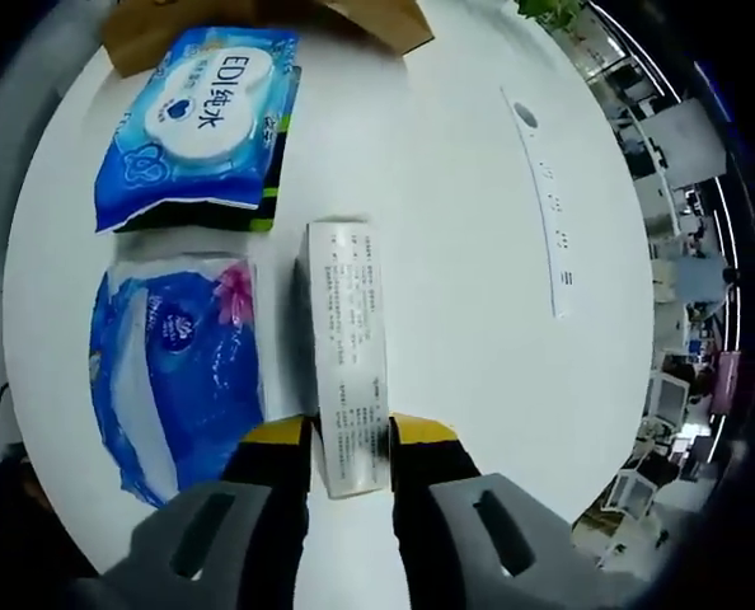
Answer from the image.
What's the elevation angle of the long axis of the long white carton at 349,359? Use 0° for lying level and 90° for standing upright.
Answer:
1°
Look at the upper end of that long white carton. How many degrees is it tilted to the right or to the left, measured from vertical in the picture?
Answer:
3° left
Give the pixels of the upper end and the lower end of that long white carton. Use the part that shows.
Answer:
343,218 and 356,498
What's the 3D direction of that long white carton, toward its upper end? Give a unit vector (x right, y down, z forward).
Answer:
x=-0.05, y=-1.00, z=0.03
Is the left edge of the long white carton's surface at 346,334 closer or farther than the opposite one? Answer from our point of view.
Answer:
closer
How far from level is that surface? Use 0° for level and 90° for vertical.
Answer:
4°
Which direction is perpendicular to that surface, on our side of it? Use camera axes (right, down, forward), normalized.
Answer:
x=0.39, y=-0.03, z=-0.92
